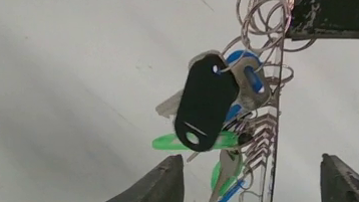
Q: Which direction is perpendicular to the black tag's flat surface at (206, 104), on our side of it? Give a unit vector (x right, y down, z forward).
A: (-0.31, 0.22, -0.92)
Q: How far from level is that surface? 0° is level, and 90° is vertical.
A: 63 degrees
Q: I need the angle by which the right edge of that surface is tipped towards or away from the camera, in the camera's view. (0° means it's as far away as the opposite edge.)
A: towards by 15 degrees
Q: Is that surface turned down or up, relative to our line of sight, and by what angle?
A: down by 14 degrees
